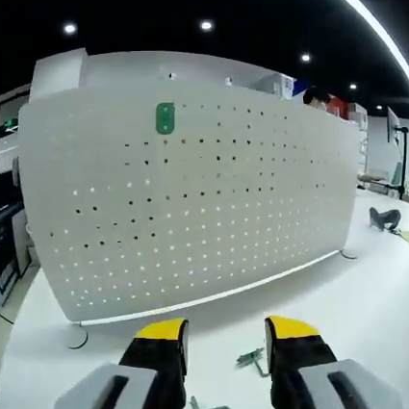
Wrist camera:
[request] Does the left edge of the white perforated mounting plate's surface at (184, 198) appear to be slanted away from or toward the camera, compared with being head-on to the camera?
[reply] Toward
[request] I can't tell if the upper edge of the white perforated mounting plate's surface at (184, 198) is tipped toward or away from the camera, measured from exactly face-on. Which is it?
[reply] Toward
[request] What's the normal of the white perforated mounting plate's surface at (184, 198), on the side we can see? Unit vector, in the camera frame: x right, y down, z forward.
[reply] (0.35, 0.24, -0.90)
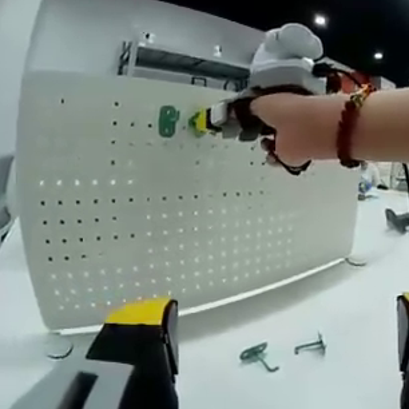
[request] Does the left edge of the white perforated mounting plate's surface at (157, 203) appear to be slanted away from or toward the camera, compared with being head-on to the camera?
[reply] Toward
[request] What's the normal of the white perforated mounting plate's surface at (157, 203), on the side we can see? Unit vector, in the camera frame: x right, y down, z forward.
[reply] (0.45, 0.21, -0.87)
